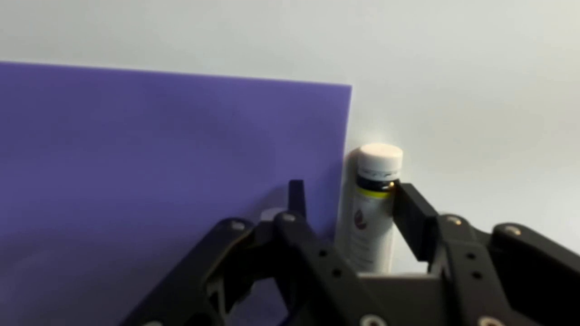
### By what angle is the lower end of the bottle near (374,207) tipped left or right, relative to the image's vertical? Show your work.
Ends: lower (370,273); upper (378,143)
Result: 3 degrees left

